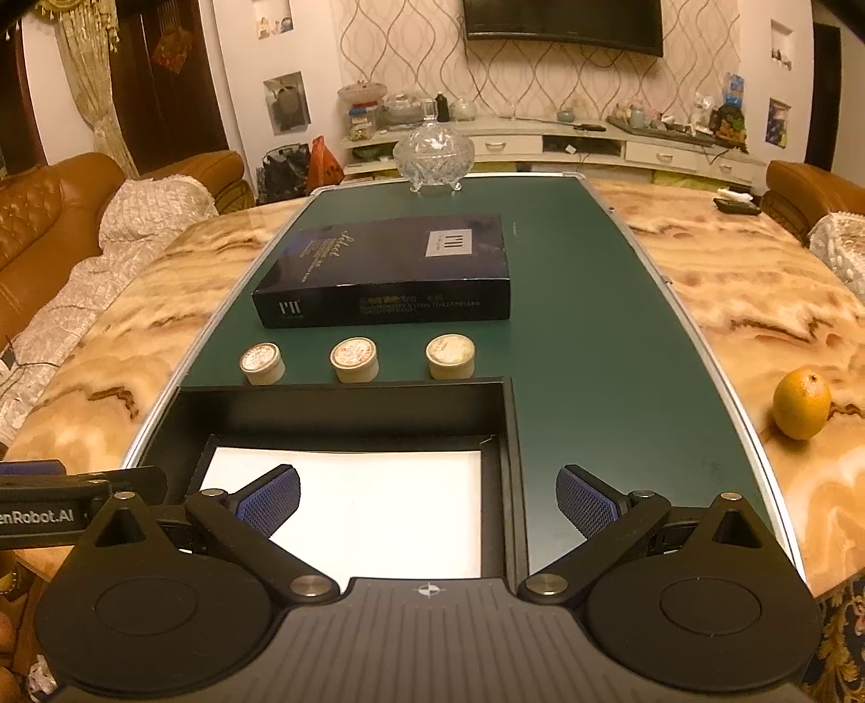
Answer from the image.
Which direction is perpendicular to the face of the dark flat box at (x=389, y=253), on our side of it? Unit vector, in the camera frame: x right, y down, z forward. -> x=-0.09, y=-0.74, z=-0.66
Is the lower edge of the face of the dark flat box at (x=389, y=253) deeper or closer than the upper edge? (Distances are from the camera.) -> closer
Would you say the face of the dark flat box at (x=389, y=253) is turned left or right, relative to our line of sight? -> left
